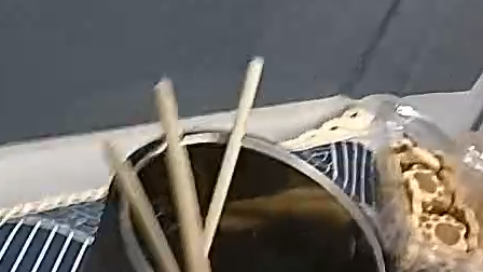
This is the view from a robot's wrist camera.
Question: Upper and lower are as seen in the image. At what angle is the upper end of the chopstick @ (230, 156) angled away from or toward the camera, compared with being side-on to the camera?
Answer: toward by 5 degrees

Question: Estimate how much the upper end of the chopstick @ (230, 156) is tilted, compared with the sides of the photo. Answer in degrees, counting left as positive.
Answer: -16

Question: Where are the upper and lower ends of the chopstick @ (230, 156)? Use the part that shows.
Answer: (257, 56) and (201, 255)

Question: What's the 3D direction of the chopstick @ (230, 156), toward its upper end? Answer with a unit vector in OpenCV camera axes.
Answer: x=0.28, y=-0.96, z=-0.05

